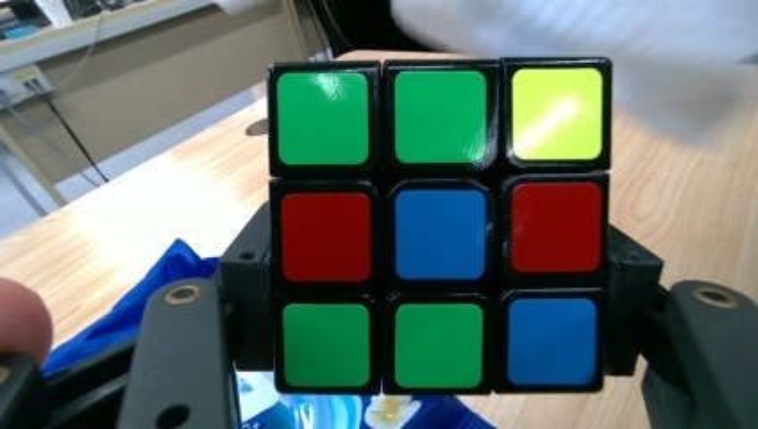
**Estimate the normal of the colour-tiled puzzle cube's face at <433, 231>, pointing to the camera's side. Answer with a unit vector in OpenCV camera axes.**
(-0.03, 0.09, -1.00)

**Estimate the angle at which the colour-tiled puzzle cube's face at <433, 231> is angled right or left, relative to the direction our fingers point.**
Left by 2 degrees

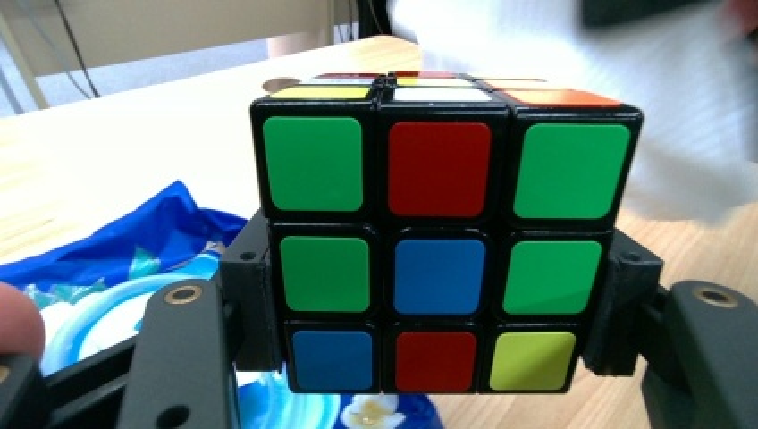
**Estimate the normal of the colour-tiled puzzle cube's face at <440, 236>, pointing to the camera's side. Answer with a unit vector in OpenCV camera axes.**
(-0.06, 0.36, -0.93)

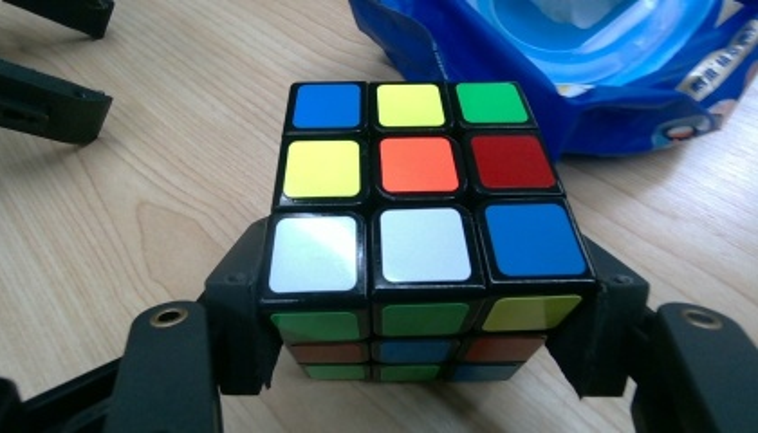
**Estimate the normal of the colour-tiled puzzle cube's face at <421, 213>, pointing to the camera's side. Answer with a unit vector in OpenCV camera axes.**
(-0.01, -0.55, -0.84)

